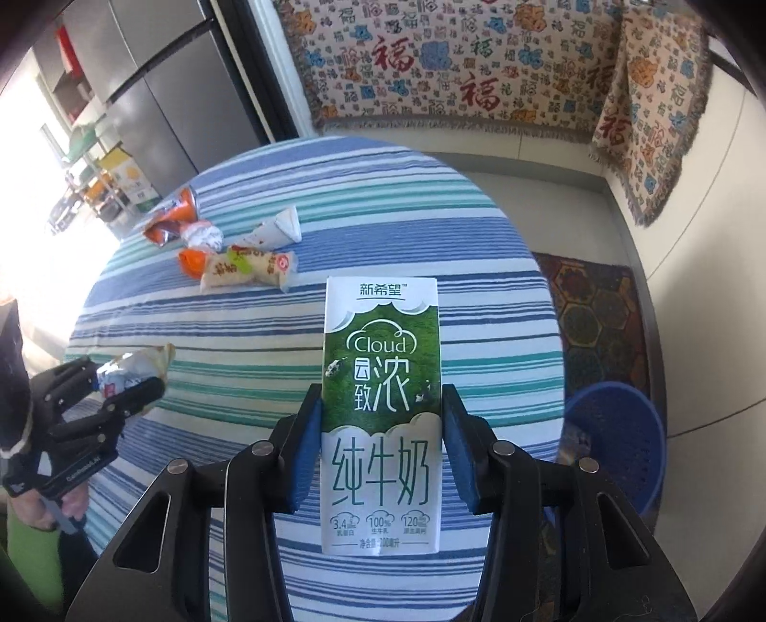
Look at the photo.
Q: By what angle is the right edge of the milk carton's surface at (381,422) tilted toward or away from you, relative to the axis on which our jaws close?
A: away from me by 2°
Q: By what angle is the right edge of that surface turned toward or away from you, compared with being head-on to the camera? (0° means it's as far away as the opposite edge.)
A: away from me by 2°
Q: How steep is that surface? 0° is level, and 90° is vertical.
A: 13°
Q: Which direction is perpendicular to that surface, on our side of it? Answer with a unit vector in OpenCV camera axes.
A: x=0.04, y=-0.34, z=-0.94
